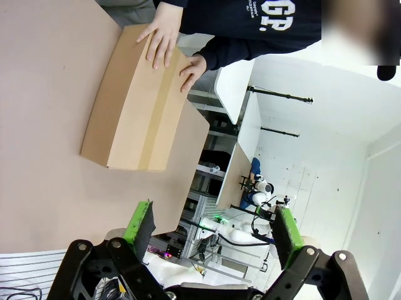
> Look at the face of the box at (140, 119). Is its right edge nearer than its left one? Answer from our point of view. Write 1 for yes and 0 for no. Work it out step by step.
Normal (right, down, forward): x=0.89, y=0.23, z=-0.40
Result: 0
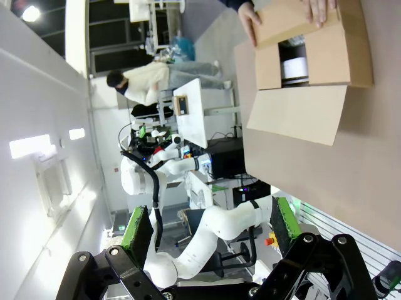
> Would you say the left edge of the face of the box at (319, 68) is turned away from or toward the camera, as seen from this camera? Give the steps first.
Normal (right, down, forward): x=-0.95, y=0.18, z=-0.26
Result: Away
